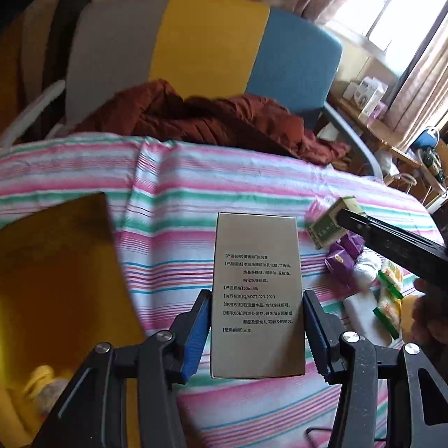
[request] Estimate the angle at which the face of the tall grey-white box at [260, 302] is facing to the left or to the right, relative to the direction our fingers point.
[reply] 7 degrees right
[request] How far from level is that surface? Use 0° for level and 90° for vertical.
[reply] 16 degrees
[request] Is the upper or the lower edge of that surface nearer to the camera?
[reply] lower
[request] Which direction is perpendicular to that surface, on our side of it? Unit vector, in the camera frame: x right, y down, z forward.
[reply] [-0.03, -0.49, -0.87]
